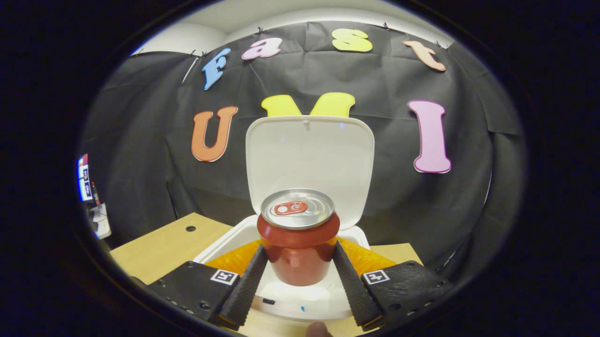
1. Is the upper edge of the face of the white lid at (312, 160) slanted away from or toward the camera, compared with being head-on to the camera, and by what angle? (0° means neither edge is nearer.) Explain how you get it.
Normal (right, down, forward): (-0.19, 0.18, -0.97)
Result: toward the camera by 7°
